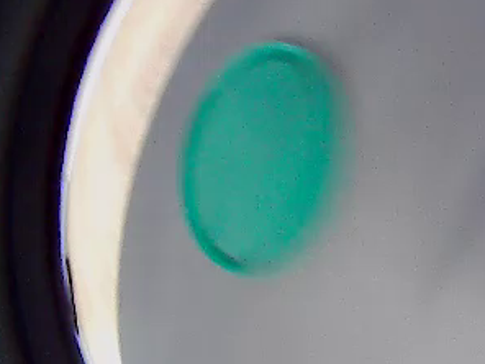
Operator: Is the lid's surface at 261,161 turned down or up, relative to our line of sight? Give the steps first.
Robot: Normal (right, down, forward): [-0.58, -0.13, -0.80]
Result: Up.
